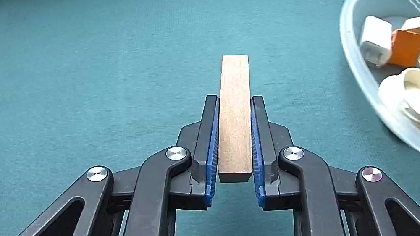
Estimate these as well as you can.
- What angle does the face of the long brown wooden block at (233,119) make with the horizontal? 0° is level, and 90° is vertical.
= 4°
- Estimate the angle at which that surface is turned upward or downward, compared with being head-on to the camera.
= 25° upward
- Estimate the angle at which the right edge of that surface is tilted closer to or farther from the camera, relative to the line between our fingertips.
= 3° closer to the camera
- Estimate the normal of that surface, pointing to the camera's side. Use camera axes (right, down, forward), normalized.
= x=-0.10, y=-0.43, z=-0.90
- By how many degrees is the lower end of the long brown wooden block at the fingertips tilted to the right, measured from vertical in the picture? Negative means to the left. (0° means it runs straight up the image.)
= -1
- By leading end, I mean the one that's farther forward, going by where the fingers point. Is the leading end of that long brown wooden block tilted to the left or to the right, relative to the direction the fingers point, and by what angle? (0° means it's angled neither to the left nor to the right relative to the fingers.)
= 1° to the right
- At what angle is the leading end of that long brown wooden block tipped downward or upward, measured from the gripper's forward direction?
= 31° upward
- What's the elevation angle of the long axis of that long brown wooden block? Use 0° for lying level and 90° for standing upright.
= 0°
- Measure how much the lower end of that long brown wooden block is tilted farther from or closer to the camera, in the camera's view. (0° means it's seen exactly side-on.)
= 27° closer to the camera
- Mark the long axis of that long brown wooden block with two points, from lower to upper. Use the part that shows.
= (234,182) and (235,55)
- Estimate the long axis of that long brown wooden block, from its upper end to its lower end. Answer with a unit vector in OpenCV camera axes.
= x=-0.06, y=0.90, z=-0.43
